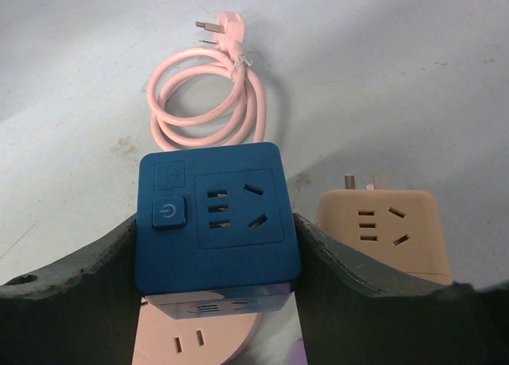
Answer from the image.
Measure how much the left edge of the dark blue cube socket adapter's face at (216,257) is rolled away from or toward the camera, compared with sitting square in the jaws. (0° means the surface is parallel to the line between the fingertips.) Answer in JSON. {"direction": "away", "degrees": 4}
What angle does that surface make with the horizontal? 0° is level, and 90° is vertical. 5°.
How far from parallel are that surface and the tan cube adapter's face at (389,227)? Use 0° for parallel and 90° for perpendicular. 4°.
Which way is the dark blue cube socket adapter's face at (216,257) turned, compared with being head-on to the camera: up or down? Up.
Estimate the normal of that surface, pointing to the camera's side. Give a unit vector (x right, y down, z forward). x=0.01, y=-0.46, z=-0.89
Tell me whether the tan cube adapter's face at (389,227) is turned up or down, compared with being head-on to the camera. Up.
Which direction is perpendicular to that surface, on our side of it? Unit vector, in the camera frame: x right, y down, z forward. x=-0.05, y=-0.45, z=-0.89
